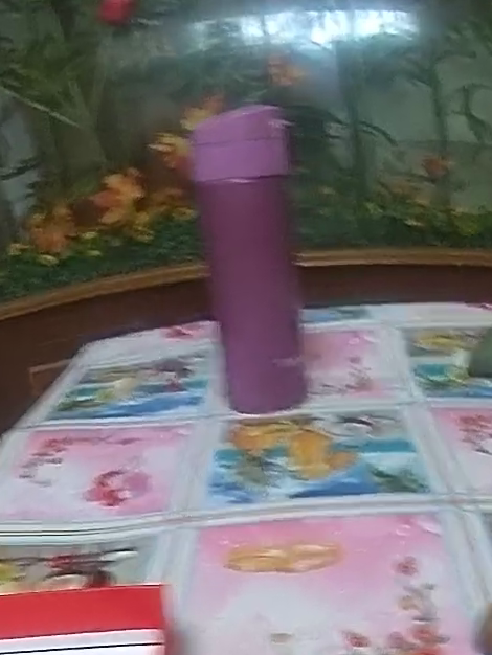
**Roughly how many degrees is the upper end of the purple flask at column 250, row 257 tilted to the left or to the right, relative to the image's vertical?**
left by 7°

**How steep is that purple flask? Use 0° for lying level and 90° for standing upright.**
88°

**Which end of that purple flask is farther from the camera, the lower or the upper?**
lower

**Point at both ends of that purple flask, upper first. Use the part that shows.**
column 232, row 107 and column 267, row 411

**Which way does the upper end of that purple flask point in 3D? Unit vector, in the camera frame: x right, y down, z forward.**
[-0.11, -0.95, -0.29]

